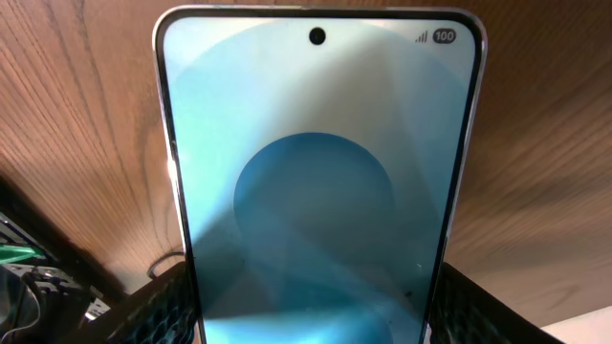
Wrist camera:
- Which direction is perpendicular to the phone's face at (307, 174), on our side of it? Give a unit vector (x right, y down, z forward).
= (-0.03, 0.34, -0.94)
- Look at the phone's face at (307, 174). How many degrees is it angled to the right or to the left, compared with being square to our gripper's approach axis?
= Left by 1 deg.
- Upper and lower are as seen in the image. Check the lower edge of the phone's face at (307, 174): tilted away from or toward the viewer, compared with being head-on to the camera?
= Away.
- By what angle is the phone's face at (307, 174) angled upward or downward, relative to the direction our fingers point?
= Up by 6 deg.
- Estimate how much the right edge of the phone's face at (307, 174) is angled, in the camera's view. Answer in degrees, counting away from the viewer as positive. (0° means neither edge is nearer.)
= -2
